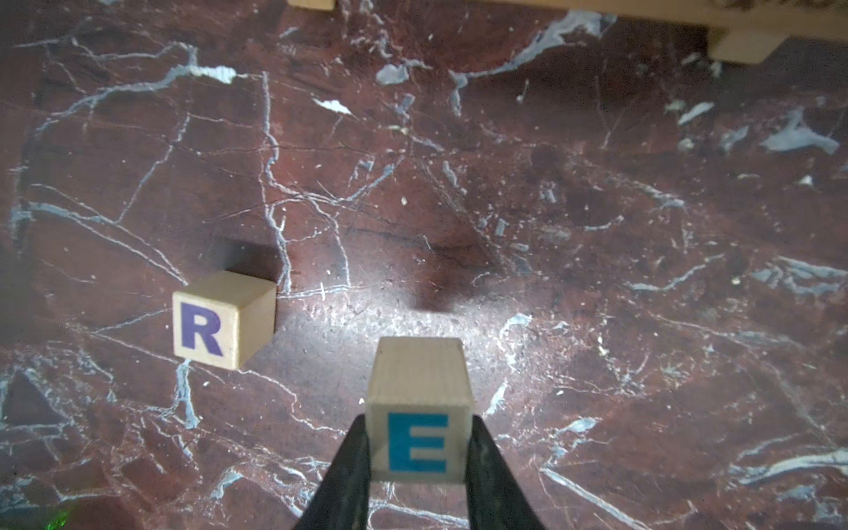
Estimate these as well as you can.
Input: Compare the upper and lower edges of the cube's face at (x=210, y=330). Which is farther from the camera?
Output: the lower edge
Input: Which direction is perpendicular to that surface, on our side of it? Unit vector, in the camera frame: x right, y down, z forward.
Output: x=-0.07, y=0.26, z=-0.96
